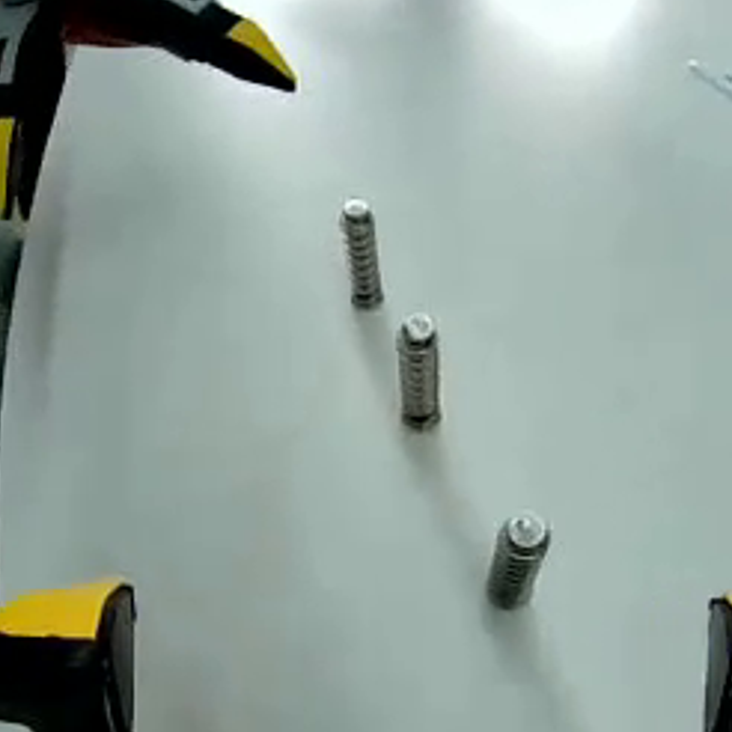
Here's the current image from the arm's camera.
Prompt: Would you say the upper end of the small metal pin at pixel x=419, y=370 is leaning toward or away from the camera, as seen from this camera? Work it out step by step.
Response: Ends: upper x=416, y=313; lower x=422, y=427
Axis, lower to upper (right, down, forward): x=-0.10, y=-0.62, z=-0.78
Result: Toward the camera.

